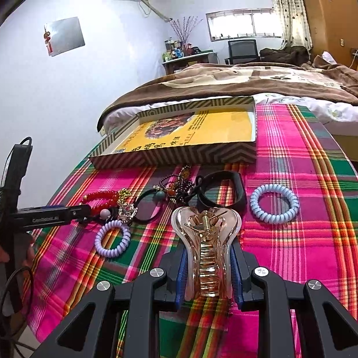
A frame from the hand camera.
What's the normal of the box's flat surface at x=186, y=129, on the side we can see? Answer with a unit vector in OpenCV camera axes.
(-0.28, -0.74, -0.61)
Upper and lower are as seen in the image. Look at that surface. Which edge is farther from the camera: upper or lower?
upper
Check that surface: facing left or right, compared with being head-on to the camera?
left
